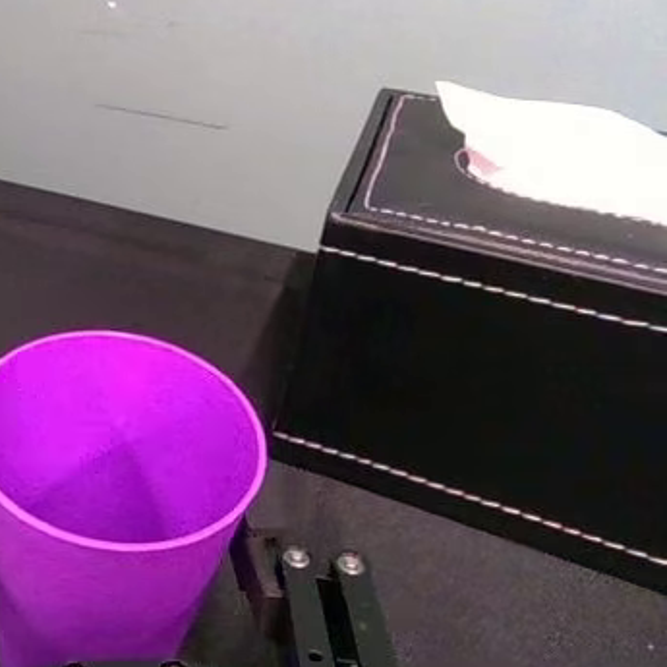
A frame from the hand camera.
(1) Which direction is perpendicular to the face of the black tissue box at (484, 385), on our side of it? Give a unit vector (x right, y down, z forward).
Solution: (-0.17, 0.55, -0.82)
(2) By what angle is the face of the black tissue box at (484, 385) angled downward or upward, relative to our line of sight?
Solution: Down by 37 degrees.
